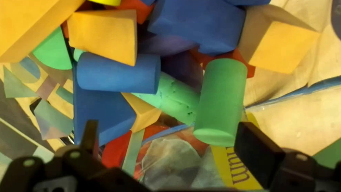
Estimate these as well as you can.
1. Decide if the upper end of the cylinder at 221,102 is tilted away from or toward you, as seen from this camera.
away
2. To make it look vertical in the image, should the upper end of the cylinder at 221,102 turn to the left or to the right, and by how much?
turn it left by 9 degrees
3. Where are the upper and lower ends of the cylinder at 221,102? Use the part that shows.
228,58 and 214,145
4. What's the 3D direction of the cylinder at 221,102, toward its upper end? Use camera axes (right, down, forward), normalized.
x=0.21, y=-0.87, z=0.44
